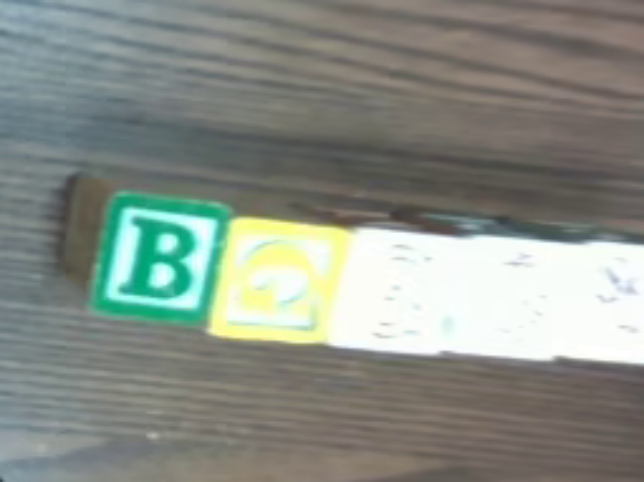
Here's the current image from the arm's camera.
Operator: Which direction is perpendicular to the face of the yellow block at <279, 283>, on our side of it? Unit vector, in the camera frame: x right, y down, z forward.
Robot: x=0.49, y=0.21, z=-0.85
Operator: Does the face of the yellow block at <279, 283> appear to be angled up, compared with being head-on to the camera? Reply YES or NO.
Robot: NO
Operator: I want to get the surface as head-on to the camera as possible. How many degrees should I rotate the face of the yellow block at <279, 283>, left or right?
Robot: Turn it 28° left.
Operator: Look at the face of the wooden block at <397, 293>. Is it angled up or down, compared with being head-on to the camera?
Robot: Down.
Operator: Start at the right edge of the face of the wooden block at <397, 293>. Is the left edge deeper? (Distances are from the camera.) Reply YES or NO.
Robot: NO
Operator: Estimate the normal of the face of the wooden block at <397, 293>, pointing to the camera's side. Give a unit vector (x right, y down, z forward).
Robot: x=0.48, y=0.21, z=-0.85
